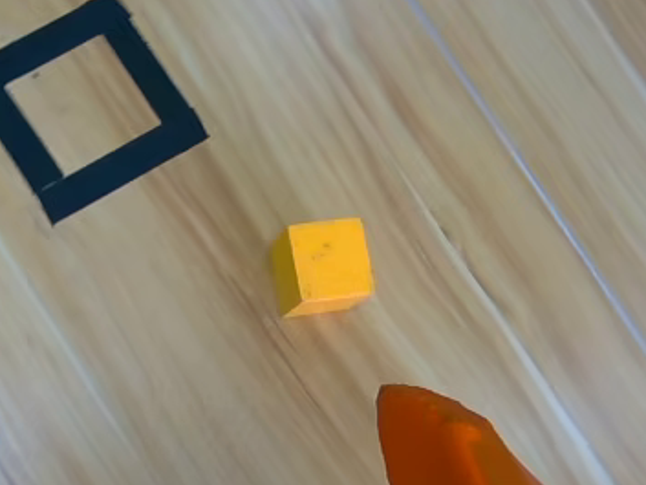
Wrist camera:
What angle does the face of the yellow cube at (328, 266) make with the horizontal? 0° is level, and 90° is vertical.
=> 0 degrees
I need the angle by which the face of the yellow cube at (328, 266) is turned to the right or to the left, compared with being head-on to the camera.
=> 21 degrees right
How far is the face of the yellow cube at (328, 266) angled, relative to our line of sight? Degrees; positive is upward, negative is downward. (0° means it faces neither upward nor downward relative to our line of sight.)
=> 16
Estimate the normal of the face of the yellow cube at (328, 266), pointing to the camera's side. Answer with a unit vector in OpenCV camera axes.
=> x=0.34, y=-0.28, z=-0.90
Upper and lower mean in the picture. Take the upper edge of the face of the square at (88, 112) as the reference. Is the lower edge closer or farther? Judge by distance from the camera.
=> closer
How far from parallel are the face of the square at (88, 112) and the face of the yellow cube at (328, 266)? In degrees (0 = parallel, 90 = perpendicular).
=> 0 degrees
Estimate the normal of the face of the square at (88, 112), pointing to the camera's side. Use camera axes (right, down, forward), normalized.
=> x=0.34, y=-0.29, z=-0.90
